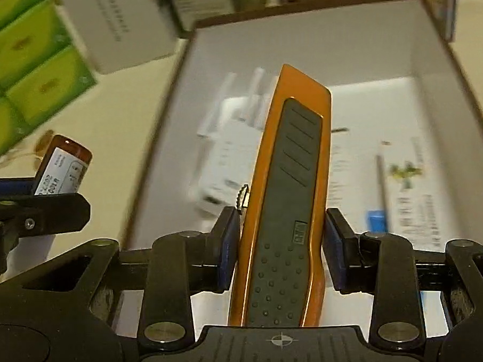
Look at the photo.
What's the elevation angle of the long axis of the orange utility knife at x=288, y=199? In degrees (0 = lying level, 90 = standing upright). 1°
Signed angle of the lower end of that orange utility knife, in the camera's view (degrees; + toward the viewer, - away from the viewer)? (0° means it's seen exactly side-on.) 36
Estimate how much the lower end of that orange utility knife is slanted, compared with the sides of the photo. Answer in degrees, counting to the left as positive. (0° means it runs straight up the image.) 7
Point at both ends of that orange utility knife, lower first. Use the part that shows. x=271, y=330 and x=304, y=66
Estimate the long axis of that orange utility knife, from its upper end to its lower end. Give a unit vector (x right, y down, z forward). x=-0.17, y=0.82, z=-0.55
